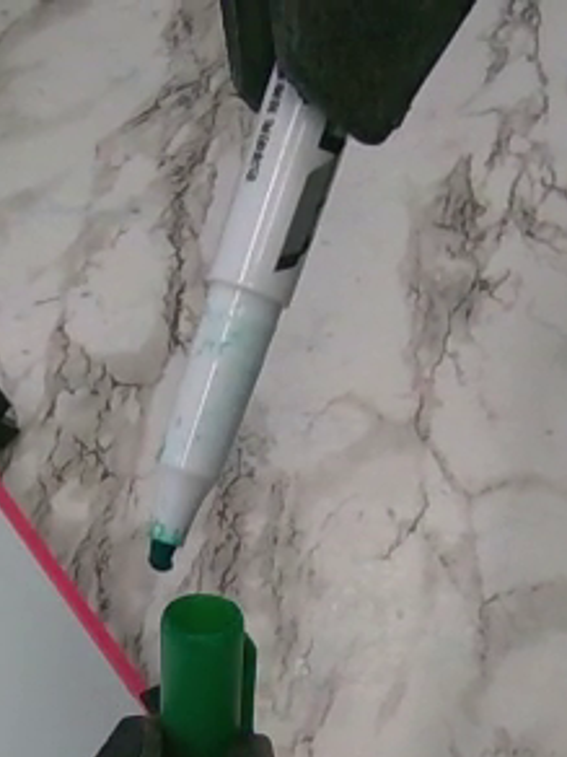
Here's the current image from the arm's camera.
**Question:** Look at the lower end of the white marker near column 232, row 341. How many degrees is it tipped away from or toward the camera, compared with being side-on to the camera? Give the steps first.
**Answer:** Ends: lower column 155, row 568; upper column 320, row 86
Axis, upper to lower (right, down, forward): [-0.34, 0.94, 0.05]
Result: Away by 2°

